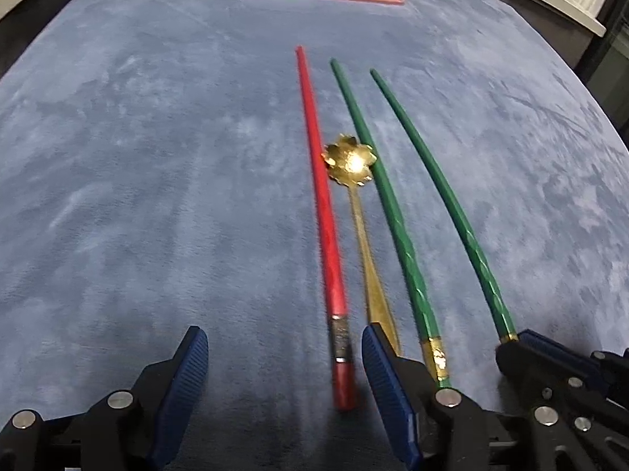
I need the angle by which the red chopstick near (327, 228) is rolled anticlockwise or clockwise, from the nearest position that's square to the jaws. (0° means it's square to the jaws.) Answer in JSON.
{"direction": "anticlockwise", "degrees": 4}
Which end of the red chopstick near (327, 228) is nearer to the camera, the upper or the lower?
lower
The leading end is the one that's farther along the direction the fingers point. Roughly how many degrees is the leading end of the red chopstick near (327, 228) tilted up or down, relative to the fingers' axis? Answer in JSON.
{"direction": "up", "degrees": 47}
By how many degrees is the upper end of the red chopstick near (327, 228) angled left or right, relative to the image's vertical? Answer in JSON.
{"direction": "left", "degrees": 7}
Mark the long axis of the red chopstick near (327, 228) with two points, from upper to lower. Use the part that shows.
(299, 46) and (346, 411)
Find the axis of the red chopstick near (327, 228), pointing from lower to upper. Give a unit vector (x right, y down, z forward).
[-0.09, -0.88, 0.47]
